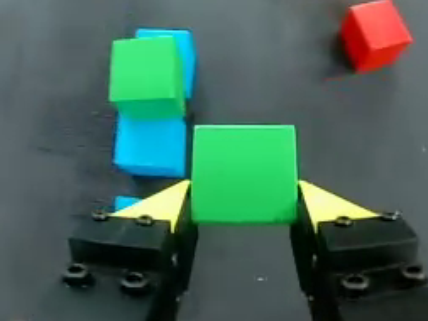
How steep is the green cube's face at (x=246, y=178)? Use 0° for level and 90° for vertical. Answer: 1 degree
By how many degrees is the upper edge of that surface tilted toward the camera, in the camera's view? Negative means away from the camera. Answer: -8
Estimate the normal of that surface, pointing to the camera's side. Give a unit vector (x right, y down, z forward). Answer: (-0.10, -0.18, -0.98)
